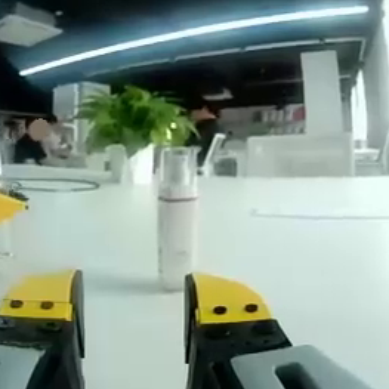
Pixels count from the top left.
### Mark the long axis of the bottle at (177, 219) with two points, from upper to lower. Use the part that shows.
(178, 148) and (174, 290)

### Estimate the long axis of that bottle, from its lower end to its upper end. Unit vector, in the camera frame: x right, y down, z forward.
x=0.01, y=-1.00, z=-0.07

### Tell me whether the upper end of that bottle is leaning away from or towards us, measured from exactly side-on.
towards

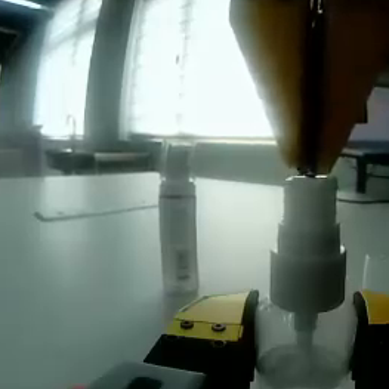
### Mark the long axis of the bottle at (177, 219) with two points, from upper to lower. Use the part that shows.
(177, 142) and (182, 295)

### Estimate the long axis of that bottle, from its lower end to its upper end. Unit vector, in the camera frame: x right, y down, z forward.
x=0.00, y=-1.00, z=-0.09

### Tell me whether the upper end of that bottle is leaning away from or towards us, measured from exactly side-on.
towards

